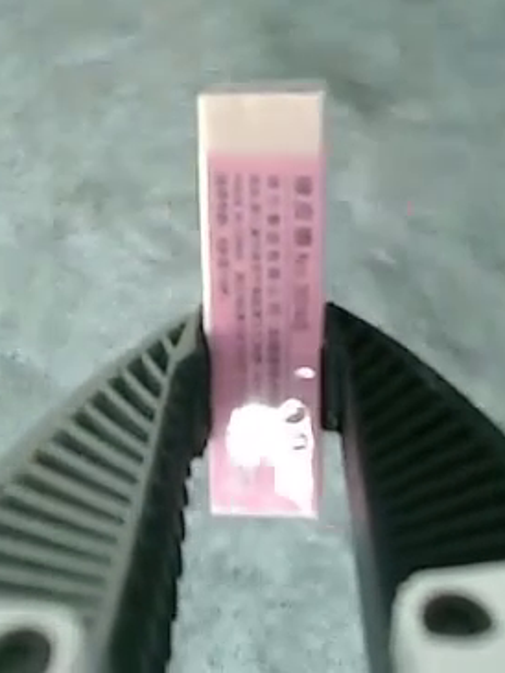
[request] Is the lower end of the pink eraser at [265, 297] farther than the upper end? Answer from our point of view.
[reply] yes
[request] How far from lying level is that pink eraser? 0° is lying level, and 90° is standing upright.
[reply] 1°
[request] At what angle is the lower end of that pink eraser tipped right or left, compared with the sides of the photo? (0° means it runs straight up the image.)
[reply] right by 1°
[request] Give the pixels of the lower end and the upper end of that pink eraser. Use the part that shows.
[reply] [268, 519] and [261, 86]
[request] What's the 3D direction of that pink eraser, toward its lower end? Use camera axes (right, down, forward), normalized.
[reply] (0.03, 0.90, 0.43)
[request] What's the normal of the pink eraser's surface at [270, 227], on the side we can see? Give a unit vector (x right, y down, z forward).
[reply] (-0.07, 0.46, -0.88)
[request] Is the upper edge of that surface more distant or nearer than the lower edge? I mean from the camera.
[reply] nearer
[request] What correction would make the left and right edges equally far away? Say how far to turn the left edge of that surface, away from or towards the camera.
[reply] turn it towards the camera by 3°
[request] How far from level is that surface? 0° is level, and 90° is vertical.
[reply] 7°
